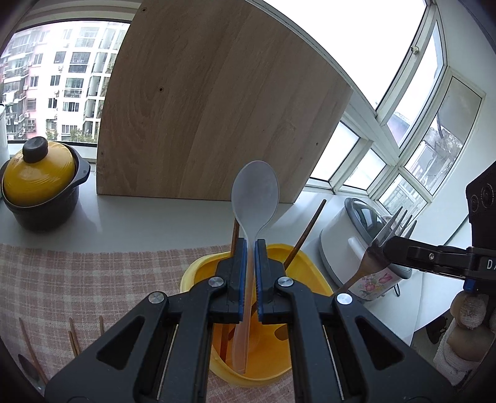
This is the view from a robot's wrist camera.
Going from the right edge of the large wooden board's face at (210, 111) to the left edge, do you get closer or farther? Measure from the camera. closer
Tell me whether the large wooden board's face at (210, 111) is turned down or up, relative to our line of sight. down
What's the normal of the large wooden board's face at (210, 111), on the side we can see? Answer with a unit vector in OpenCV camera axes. [0.47, 0.60, -0.64]
